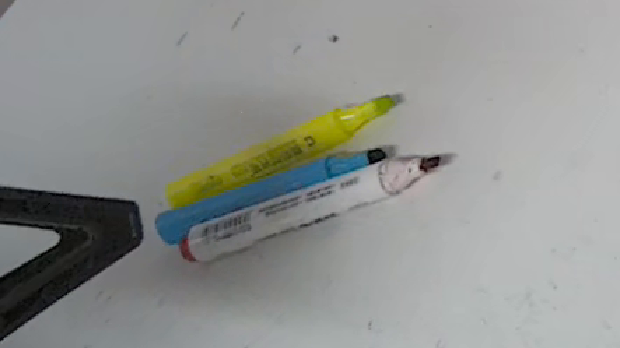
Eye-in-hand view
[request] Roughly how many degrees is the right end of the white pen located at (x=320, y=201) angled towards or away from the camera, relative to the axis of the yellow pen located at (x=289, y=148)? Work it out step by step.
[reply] Ends: right (x=446, y=159); left (x=178, y=248)
Axis, left to right (right, down, forward): (0.81, -0.26, -0.53)
Other ends: right (x=400, y=100); left (x=166, y=201)
Other axis, left to right: (0.81, -0.34, -0.49)
Result: Towards the camera by 2°.
